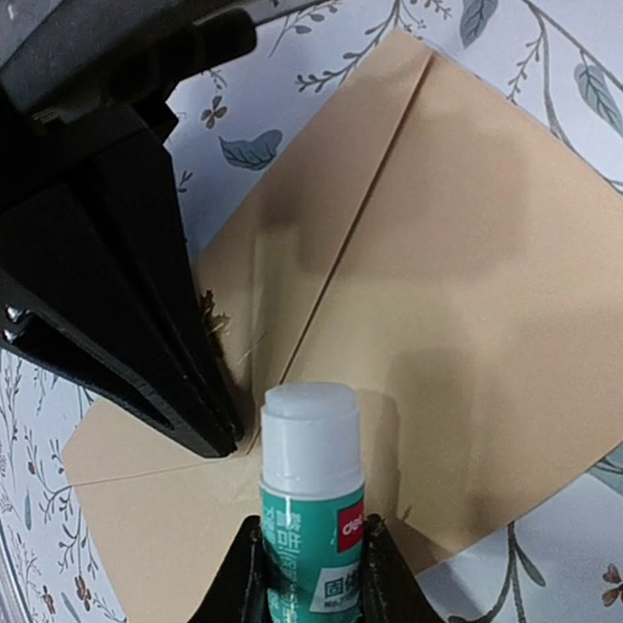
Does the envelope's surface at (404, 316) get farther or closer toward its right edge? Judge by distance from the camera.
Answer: Closer
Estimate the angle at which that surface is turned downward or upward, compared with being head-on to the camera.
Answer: 5° up
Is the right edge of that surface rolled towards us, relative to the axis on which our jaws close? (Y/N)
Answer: Y
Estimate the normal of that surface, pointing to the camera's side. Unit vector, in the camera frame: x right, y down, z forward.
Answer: [-0.56, -0.10, -0.83]
